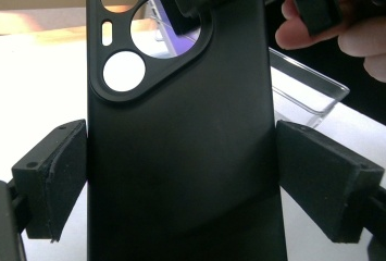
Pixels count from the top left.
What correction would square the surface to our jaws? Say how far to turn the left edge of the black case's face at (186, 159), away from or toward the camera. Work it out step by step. Normal (right, down, forward): (0.10, -0.07, -0.99)
Line between the fingertips: (0.99, 0.00, 0.16)
Result: Turn it 3 degrees toward the camera
